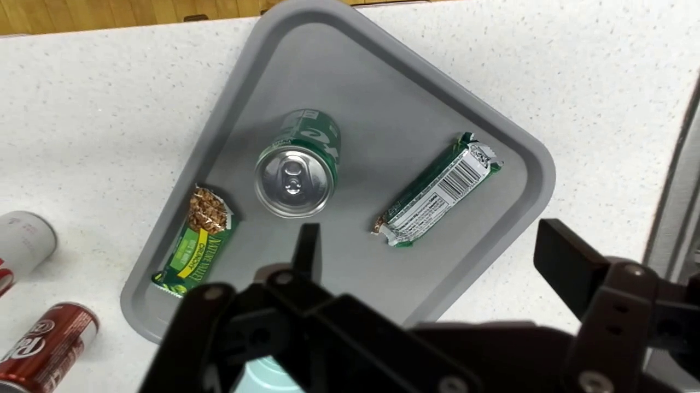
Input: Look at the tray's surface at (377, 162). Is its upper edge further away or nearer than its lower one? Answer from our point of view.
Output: nearer
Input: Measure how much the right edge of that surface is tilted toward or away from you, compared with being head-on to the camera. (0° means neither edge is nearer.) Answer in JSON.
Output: {"direction": "away", "degrees": 4}
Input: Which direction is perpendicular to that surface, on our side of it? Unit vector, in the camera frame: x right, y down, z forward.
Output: x=-0.01, y=0.45, z=-0.89
